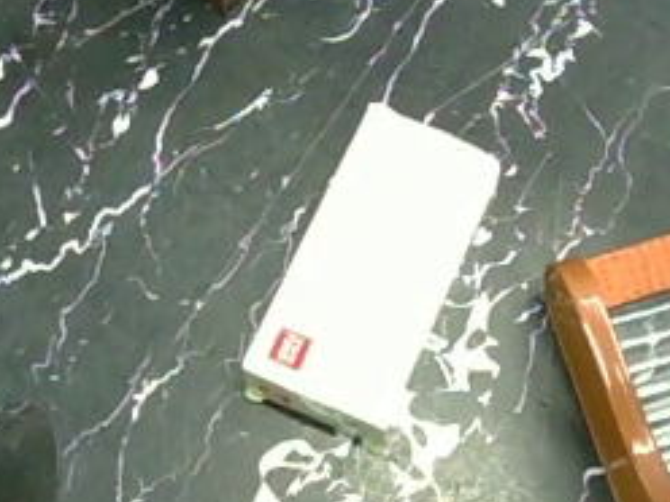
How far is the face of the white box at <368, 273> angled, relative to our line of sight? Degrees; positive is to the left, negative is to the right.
-1
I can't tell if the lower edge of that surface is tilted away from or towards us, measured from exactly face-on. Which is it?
Towards
